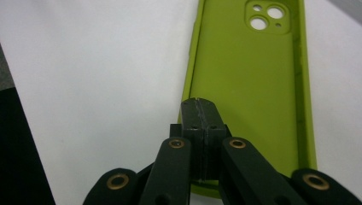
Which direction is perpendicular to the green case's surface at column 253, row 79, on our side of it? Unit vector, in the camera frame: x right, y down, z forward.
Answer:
x=-0.04, y=-0.30, z=-0.95
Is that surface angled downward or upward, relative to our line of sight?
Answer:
upward
